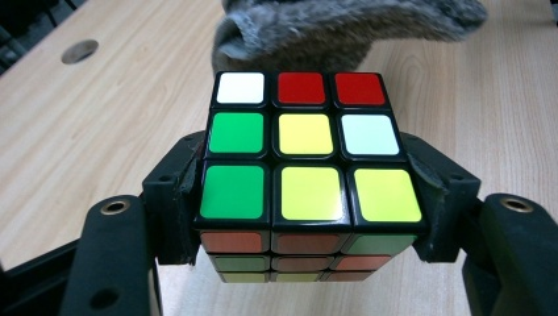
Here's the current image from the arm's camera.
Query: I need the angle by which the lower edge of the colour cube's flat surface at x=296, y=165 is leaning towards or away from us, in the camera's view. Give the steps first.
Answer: Normal (right, down, forward): x=-0.05, y=-0.55, z=-0.83
Result: 32° towards us
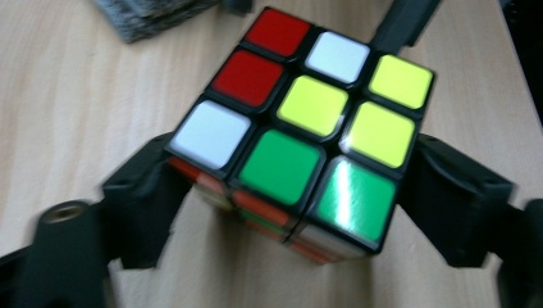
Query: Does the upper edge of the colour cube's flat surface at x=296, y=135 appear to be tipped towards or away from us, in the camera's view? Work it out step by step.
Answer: Normal (right, down, forward): x=0.03, y=-0.34, z=-0.94
Result: away from us
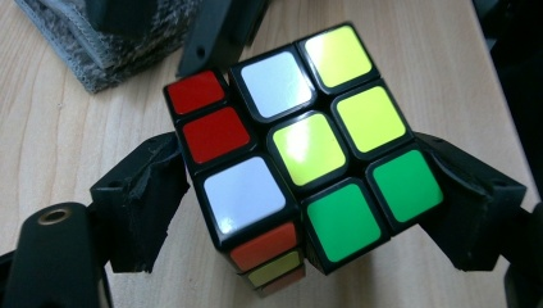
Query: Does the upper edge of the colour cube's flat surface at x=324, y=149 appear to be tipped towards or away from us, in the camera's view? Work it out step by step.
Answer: Normal (right, down, forward): x=0.10, y=-0.17, z=-0.98
Result: away from us
